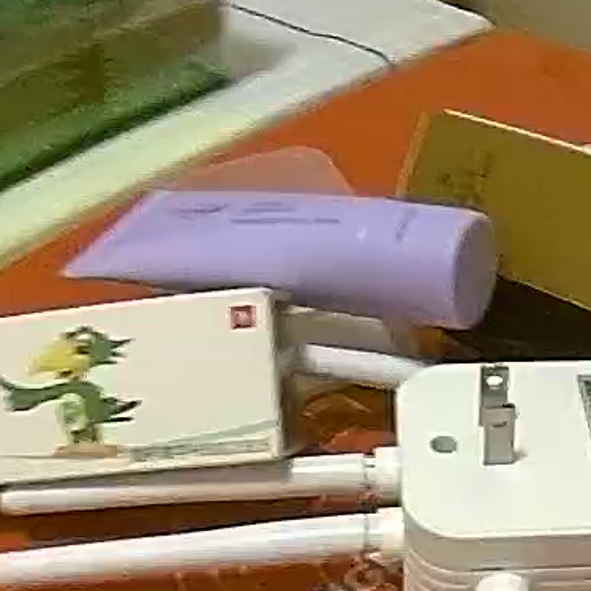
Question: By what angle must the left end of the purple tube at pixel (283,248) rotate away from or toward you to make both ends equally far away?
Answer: turn it 35 degrees toward me

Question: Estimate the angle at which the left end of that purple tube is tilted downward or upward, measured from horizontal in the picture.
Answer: 7 degrees up

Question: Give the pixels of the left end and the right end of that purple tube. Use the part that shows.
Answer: (71,228) and (495,276)

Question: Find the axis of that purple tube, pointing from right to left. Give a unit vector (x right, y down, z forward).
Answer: [-0.83, -0.12, 0.55]

